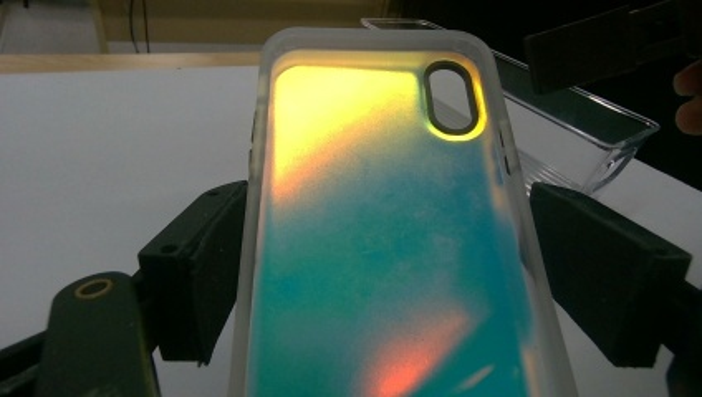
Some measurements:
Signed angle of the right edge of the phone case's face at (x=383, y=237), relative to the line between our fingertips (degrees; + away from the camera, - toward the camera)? -1
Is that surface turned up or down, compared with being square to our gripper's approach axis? Up
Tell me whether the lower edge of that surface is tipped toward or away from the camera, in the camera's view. Toward the camera
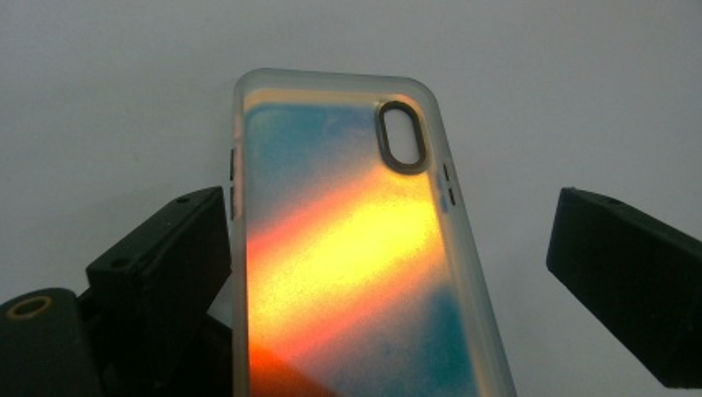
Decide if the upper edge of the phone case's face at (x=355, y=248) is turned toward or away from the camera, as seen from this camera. Away from the camera
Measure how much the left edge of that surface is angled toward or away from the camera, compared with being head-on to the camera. 12 degrees toward the camera
